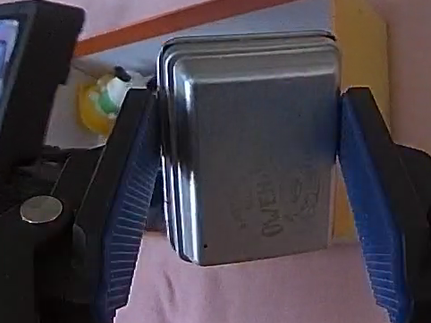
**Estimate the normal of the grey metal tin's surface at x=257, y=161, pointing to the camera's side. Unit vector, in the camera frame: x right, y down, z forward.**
(0.07, 0.43, -0.90)

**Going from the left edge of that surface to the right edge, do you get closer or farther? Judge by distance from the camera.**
farther

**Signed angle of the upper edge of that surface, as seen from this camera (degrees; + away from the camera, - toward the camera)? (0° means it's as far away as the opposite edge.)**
-26

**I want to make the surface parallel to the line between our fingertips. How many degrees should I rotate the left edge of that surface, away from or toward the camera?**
turn it 7° away from the camera

